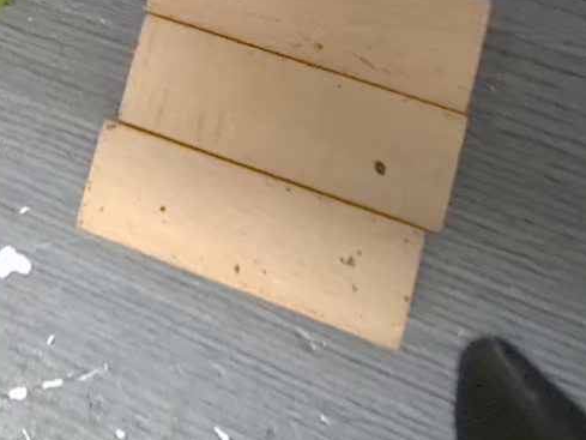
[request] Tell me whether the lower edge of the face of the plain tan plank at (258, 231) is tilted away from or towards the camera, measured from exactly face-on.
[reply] away
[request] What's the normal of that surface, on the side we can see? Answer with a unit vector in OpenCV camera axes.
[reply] x=0.03, y=0.17, z=-0.98
